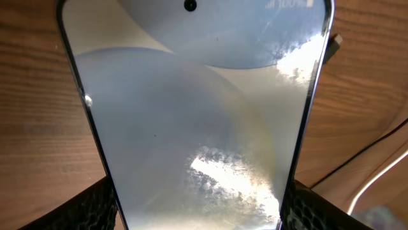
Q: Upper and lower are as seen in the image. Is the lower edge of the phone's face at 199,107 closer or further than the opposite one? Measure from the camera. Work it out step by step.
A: Normal (right, down, forward): (-0.02, 0.44, -0.90)
Result: Further
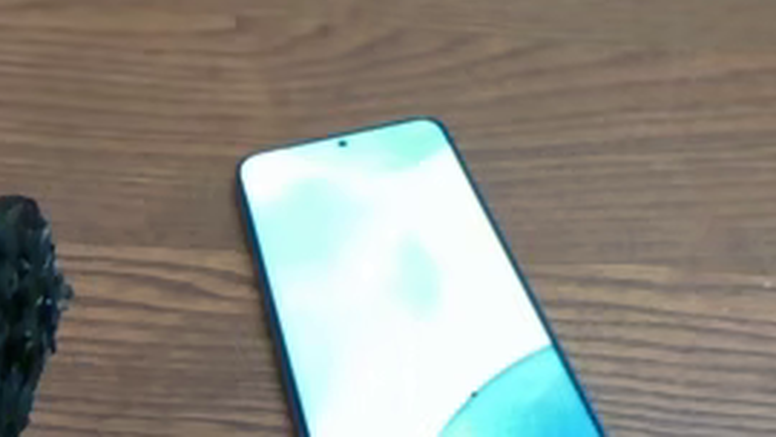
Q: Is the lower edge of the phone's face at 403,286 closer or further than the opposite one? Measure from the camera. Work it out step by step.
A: Normal (right, down, forward): (0.04, -0.66, -0.75)
Result: Closer
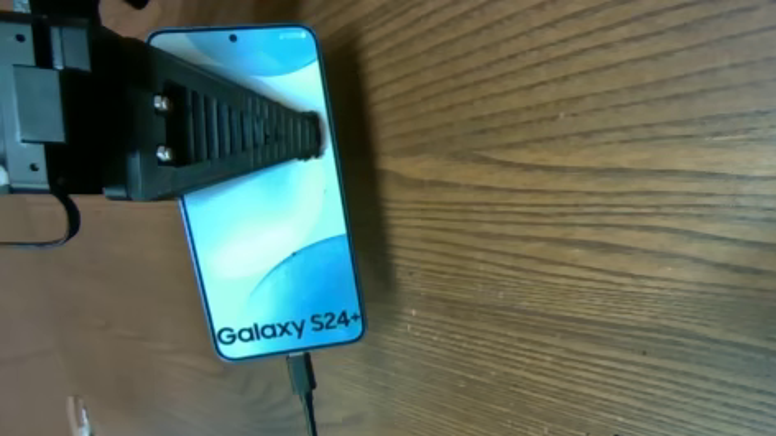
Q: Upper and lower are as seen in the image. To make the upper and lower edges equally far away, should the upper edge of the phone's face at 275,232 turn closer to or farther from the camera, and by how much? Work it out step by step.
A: Normal (right, down, forward): (0.02, 0.07, -1.00)
Result: Turn it farther from the camera by 6°
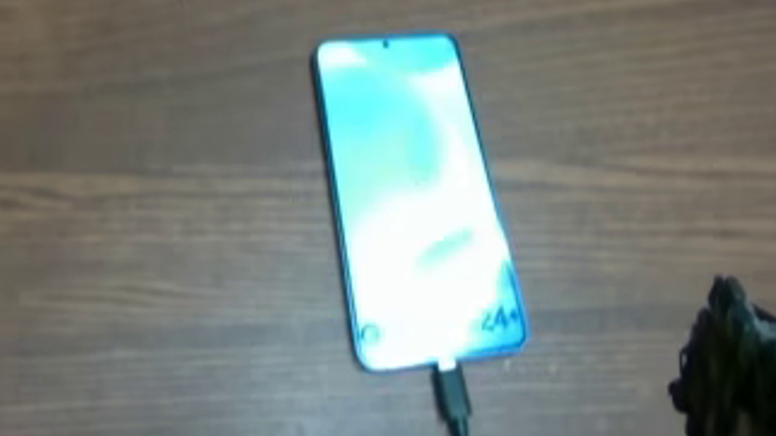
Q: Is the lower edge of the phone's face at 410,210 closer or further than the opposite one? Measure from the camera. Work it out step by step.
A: Normal (right, down, forward): (0.18, -0.31, -0.93)
Result: Closer
